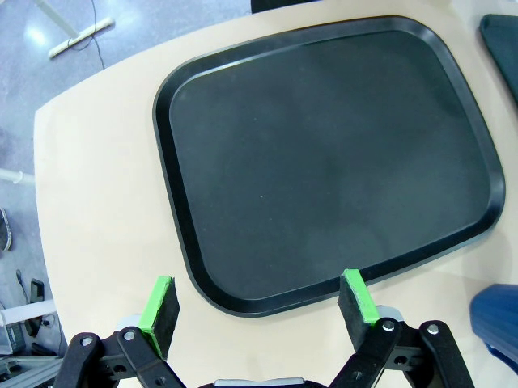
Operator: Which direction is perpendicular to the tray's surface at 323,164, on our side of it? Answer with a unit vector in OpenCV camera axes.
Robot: x=-0.09, y=-0.14, z=-0.99
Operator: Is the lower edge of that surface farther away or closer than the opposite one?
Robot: Closer
